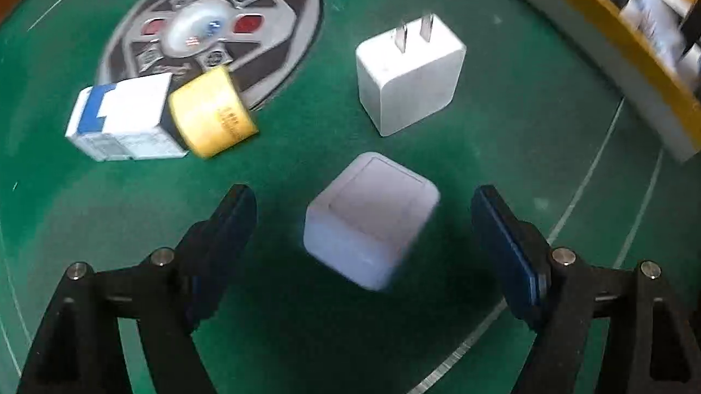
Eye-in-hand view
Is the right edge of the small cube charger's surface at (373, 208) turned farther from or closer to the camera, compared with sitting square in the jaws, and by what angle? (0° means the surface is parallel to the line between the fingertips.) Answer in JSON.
{"direction": "farther", "degrees": 5}
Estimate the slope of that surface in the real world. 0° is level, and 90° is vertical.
12 deg
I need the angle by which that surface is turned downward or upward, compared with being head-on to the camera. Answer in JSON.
{"direction": "up", "degrees": 24}
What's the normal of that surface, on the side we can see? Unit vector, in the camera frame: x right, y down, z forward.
(0.06, -0.43, -0.90)
